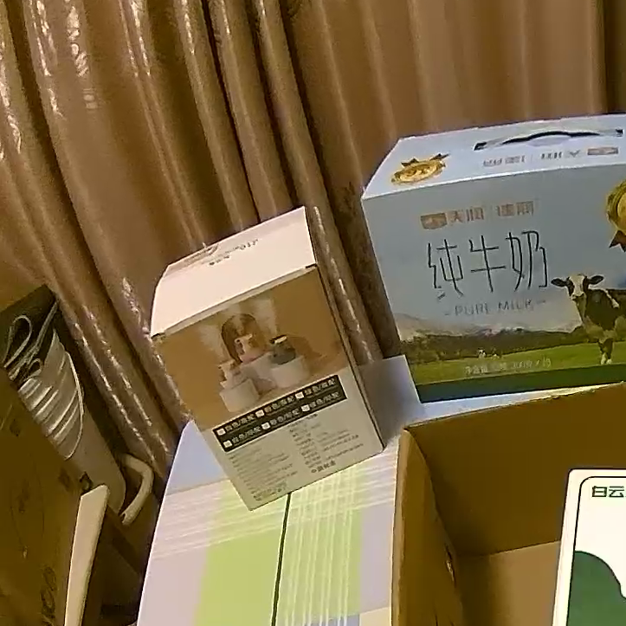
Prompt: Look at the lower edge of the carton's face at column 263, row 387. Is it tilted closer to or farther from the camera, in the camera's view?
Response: Farther from the camera.

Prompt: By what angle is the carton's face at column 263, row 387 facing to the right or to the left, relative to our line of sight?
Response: 4 deg to the right.

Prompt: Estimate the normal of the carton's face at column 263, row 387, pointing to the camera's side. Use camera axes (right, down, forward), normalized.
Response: x=0.10, y=0.45, z=-0.89

